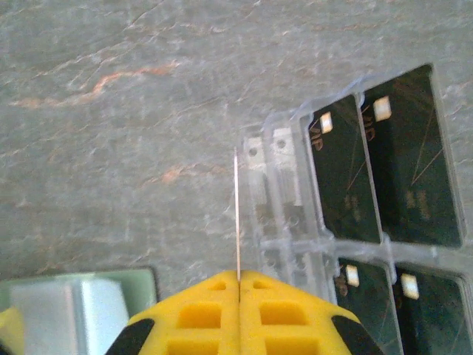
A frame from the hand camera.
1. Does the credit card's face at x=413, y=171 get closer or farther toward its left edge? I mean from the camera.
Farther.
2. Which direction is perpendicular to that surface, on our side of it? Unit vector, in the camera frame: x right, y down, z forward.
(-0.85, 0.10, -0.51)
